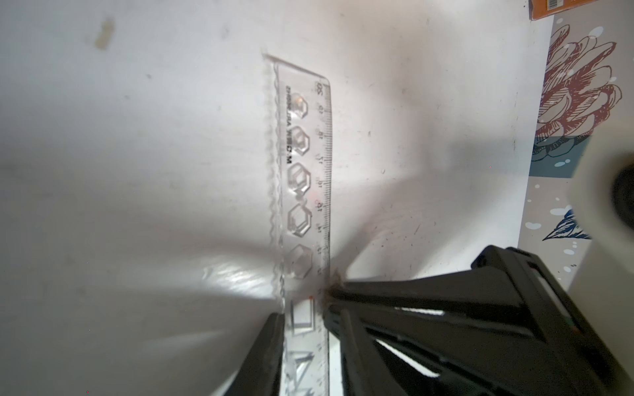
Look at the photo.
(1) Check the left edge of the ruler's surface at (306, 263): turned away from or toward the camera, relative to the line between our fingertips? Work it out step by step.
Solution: Normal (right, down, forward): x=0.60, y=0.13, z=-0.79
Line between the fingertips: x=1.00, y=0.00, z=0.01
Result: Toward the camera.
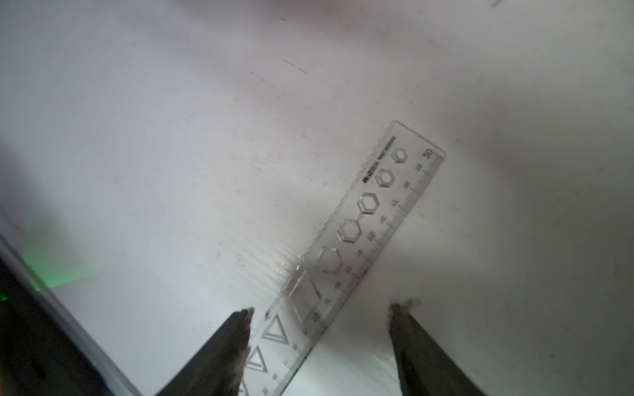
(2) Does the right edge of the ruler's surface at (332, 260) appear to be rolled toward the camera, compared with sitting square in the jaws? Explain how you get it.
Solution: Normal (right, down, forward): x=-0.19, y=-0.03, z=-0.98
Line between the fingertips: x=1.00, y=0.01, z=0.00
Result: Yes.
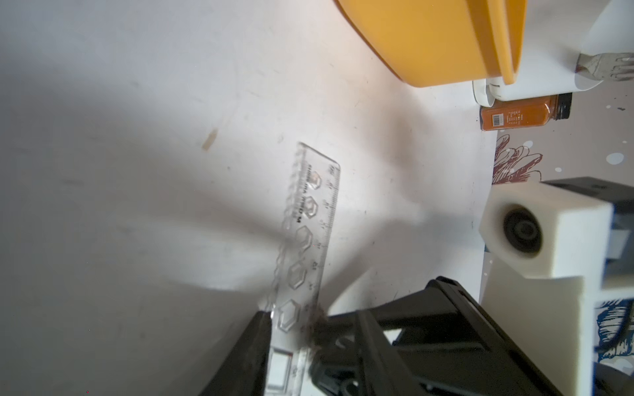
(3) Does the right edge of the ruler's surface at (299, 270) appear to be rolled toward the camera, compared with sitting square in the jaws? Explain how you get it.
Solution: Normal (right, down, forward): x=0.71, y=0.10, z=-0.70
Line between the fingertips: x=1.00, y=0.00, z=0.01
Result: No.
